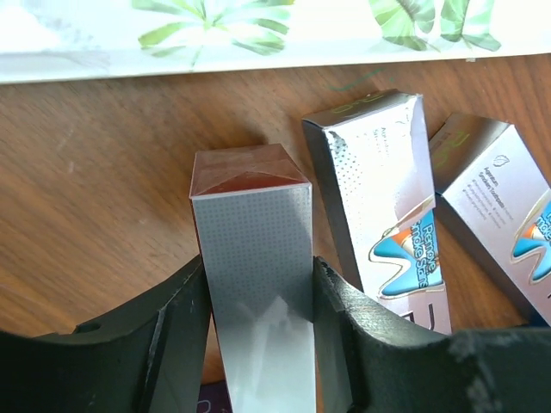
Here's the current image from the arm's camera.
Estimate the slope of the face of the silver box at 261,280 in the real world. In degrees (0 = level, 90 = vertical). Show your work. Normal (right, down, forward): (0.12, 0.42, -0.90)
Up: (0.19, 0.33, -0.93)
Result: 7 degrees
